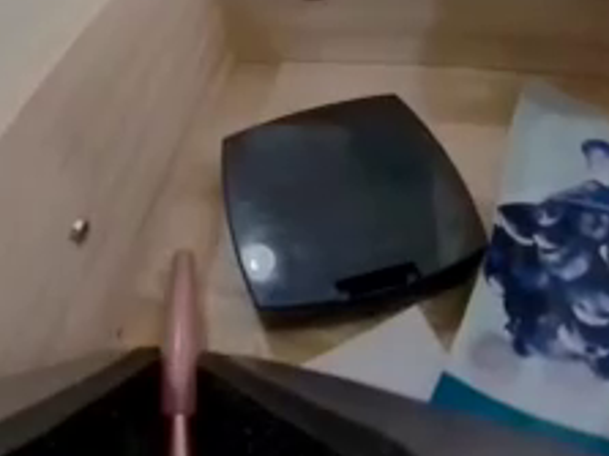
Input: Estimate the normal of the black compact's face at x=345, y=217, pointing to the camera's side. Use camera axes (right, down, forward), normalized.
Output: x=-0.07, y=-0.48, z=-0.87
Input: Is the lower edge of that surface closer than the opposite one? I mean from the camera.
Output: yes
